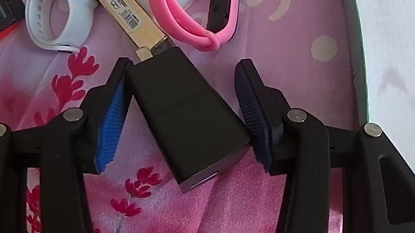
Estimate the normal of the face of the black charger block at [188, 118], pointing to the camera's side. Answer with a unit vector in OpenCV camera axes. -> [-0.04, -0.48, -0.88]
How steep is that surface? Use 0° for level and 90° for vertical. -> 28 degrees
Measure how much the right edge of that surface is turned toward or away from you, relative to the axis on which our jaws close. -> 7 degrees toward
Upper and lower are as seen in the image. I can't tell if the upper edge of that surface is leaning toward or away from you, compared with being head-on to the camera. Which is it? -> Away
